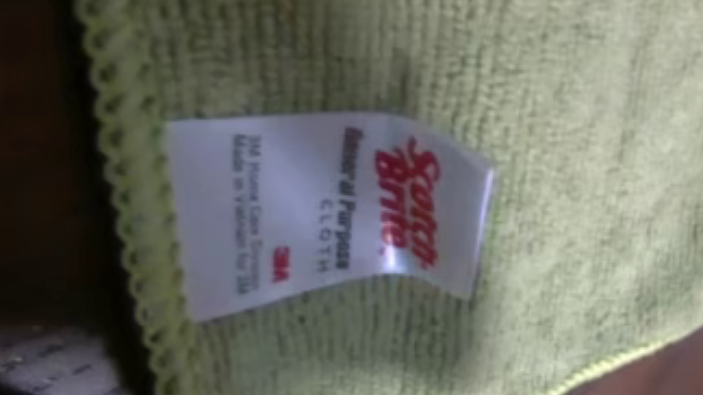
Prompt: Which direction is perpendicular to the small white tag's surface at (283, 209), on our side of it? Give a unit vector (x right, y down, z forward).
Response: (0.55, 0.25, -0.80)

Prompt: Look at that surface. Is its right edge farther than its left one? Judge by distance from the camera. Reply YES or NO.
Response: YES

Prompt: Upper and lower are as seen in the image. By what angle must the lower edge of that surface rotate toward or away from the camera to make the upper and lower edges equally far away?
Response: Turn it toward the camera by 17°

